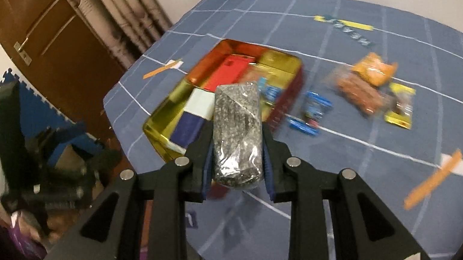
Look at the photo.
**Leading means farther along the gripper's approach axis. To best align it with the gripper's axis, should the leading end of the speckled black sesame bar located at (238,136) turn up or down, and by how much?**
Turn it 45 deg down

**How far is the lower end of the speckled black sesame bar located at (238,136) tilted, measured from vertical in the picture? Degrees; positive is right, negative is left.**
2

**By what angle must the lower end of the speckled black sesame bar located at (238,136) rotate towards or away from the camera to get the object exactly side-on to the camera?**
Turn it 13 deg away from the camera

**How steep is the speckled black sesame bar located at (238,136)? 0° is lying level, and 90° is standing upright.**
11 deg

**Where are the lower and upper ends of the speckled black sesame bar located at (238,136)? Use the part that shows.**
(240,189) and (236,82)

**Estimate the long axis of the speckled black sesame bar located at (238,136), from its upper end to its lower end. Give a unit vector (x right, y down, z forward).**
(0.02, 0.97, -0.25)

